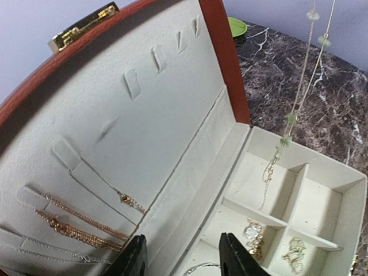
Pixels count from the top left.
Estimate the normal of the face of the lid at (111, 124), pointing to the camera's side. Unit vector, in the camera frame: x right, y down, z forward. [0.81, 0.22, -0.54]
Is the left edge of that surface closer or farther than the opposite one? closer
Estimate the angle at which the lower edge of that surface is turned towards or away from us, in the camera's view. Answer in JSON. {"direction": "away", "degrees": 12}
